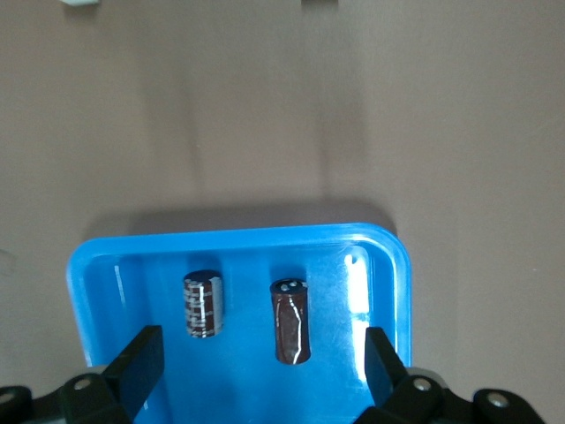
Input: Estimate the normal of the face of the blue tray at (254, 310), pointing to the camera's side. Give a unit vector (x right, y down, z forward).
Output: (-0.12, 0.21, -0.97)
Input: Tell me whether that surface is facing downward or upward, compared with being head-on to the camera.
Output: Down.
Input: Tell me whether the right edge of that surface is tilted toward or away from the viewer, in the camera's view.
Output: Toward.
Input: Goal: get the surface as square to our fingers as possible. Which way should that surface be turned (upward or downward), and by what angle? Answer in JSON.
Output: {"turn": "up", "degrees": 8}
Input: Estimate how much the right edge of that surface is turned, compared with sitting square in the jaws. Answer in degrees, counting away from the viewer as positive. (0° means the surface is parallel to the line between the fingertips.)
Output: -6
